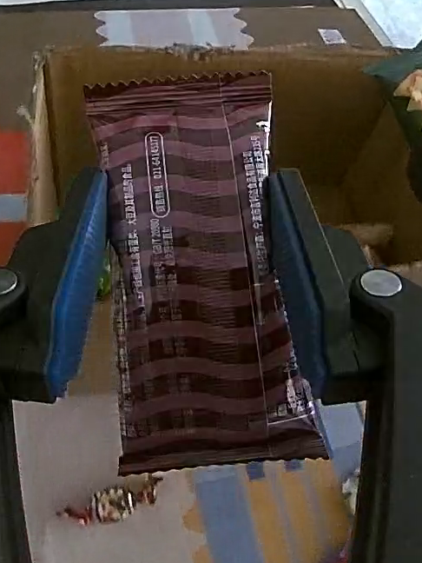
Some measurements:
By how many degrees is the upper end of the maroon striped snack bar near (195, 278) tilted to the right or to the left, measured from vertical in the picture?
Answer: 7° to the left
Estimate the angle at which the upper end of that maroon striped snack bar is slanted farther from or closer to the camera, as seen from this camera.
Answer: 8° farther from the camera
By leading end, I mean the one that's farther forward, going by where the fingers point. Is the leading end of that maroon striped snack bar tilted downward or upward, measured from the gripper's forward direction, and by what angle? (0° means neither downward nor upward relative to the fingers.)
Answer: 43° upward
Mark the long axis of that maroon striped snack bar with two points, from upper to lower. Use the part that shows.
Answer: (173, 77) and (219, 475)
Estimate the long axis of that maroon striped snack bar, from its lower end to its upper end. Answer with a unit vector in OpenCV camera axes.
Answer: [-0.12, -0.99, 0.11]
